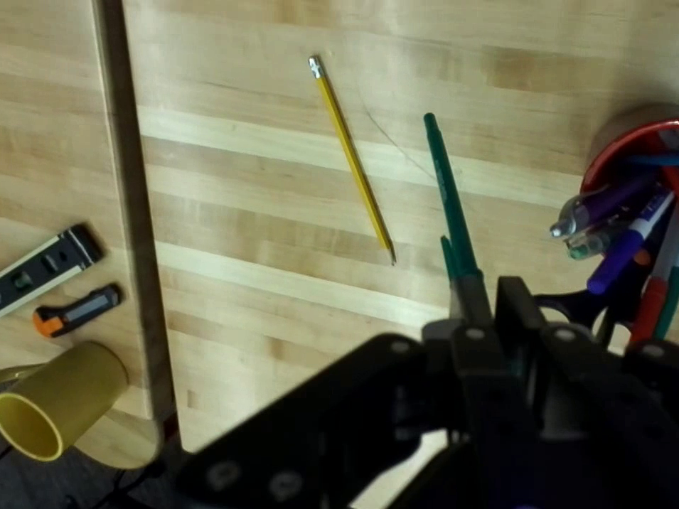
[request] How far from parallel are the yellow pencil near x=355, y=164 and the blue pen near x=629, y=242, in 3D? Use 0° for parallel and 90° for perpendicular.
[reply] 78 degrees
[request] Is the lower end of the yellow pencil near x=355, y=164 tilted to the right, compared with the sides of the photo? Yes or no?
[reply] yes
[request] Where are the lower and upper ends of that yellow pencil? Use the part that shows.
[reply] x=393, y=263 and x=313, y=56
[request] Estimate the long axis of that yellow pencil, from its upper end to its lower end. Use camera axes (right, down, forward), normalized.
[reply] [0.37, 0.89, 0.27]
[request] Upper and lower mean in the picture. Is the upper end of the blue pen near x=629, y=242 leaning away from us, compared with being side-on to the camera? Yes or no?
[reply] yes
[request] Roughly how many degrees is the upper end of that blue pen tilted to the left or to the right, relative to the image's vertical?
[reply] to the right by 37 degrees
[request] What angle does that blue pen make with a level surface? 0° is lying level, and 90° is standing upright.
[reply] 54 degrees
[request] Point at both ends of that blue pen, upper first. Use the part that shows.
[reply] x=669, y=189 and x=591, y=292
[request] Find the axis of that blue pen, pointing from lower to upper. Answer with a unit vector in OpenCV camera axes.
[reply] [0.70, -0.63, 0.34]
